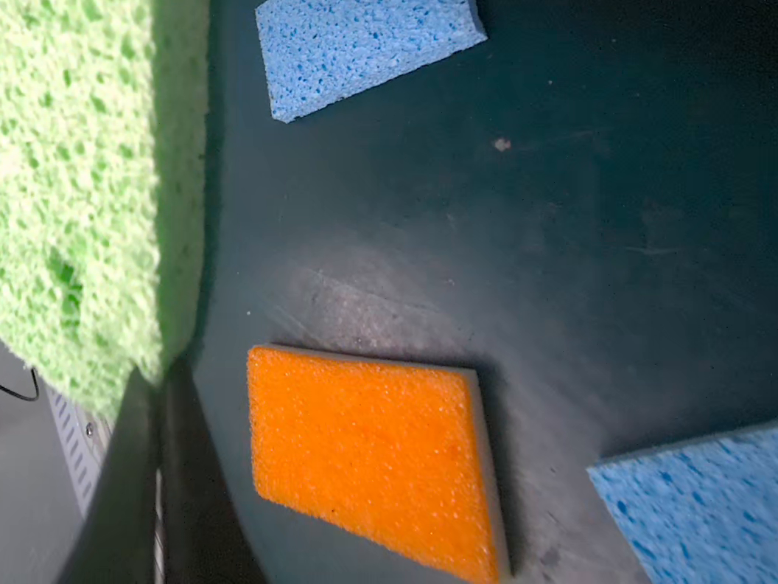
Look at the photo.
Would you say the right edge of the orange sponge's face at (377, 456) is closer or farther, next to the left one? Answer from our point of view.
Closer
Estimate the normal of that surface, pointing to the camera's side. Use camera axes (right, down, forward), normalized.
(-0.47, 0.03, -0.88)
